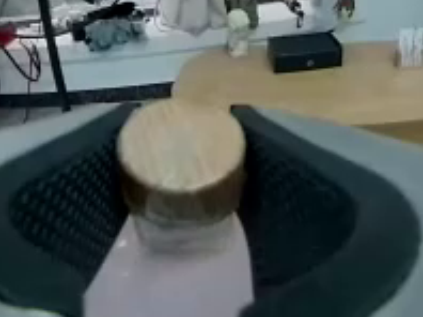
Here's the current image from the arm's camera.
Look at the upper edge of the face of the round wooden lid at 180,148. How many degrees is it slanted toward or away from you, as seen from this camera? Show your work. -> Normal (right, down, forward): x=0.01, y=-0.44, z=-0.90
Result: away by 28 deg
